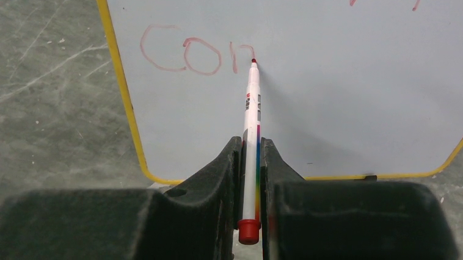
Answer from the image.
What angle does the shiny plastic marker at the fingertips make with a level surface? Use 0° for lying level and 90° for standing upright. 35°.
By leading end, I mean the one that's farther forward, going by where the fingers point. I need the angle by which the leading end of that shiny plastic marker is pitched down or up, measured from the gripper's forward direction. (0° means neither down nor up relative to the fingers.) Down by 11°.
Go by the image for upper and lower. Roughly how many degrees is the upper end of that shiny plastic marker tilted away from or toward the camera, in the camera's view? Away by 49°.
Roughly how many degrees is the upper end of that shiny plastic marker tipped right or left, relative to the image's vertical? Right by 2°.
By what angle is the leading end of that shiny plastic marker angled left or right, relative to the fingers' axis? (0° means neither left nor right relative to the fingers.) Left by 1°.
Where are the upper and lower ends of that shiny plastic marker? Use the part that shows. (254, 58) and (248, 244)
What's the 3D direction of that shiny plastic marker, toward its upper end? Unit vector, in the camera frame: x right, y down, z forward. [0.08, -0.68, 0.73]
